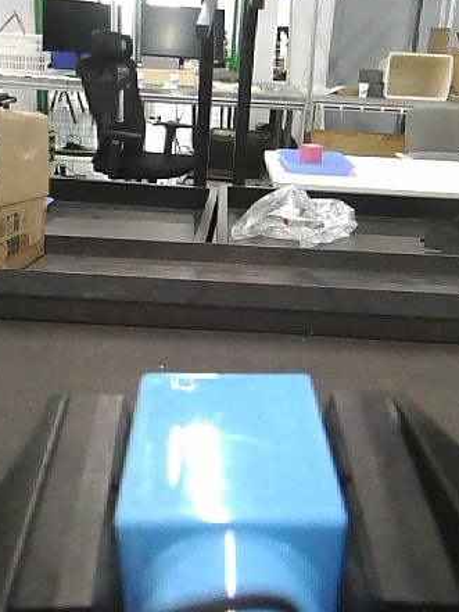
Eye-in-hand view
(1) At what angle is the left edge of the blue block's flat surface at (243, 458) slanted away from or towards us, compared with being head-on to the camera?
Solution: 3 deg towards
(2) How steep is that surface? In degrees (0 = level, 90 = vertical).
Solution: 7 deg
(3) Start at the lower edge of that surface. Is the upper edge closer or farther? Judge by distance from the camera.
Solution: farther
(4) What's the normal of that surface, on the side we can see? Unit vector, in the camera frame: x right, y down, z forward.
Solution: (0.02, -0.87, -0.49)
